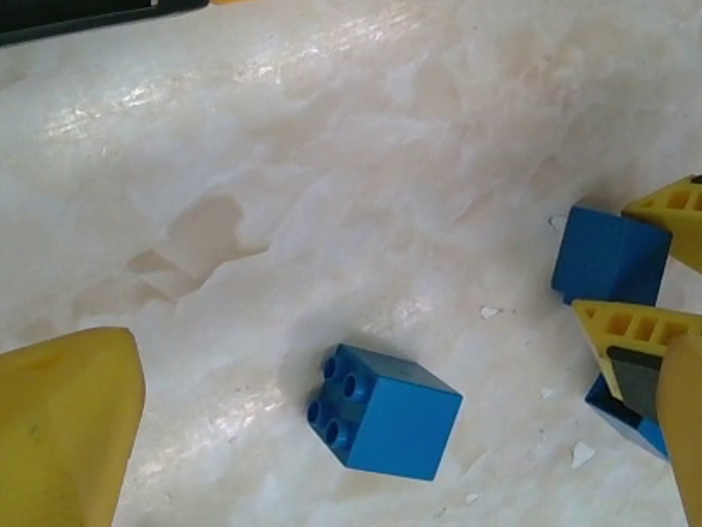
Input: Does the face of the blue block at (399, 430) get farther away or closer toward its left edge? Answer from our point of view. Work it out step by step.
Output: Normal (right, down, forward): (0.43, 0.25, -0.87)
Result: Closer.
